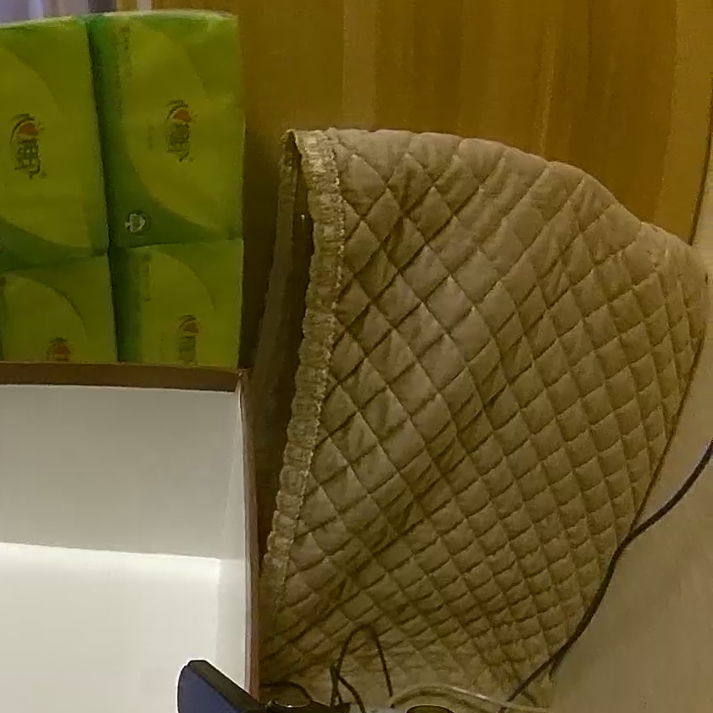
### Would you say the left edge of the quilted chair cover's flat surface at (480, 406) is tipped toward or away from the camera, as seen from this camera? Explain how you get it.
Normal (right, down, forward): [0.31, 0.35, -0.88]
Result: Toward the camera

